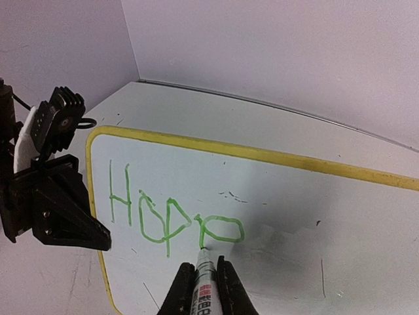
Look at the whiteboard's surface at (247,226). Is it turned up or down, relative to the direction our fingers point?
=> up
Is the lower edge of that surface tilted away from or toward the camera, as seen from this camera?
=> away from the camera
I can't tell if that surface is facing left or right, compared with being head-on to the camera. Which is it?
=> left
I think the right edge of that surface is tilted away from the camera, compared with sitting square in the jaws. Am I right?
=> no
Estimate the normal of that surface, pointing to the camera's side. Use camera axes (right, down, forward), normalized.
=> (-0.33, 0.24, -0.91)
